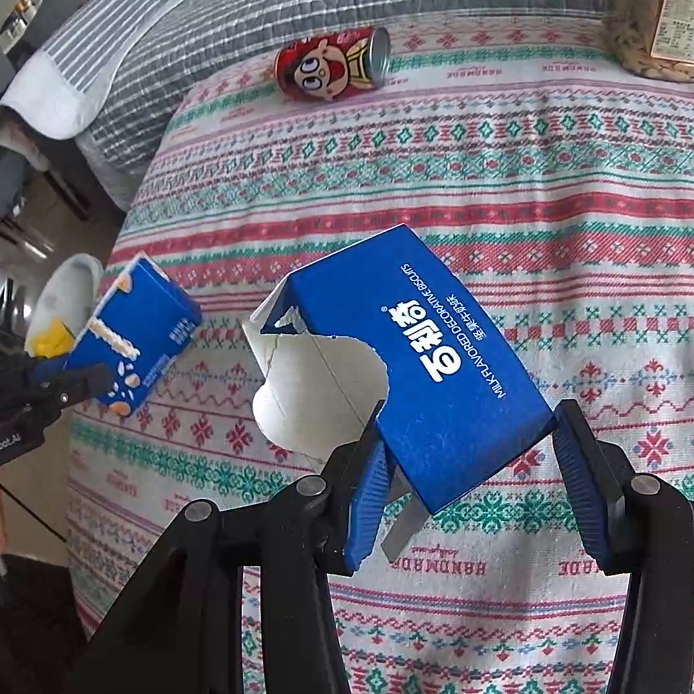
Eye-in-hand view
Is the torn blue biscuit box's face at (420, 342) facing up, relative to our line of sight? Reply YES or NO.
YES
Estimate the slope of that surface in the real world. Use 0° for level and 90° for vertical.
17 deg
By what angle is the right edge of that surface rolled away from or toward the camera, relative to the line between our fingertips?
away from the camera by 8 deg
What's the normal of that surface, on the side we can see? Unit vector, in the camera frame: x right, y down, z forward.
x=-0.14, y=-0.46, z=-0.87
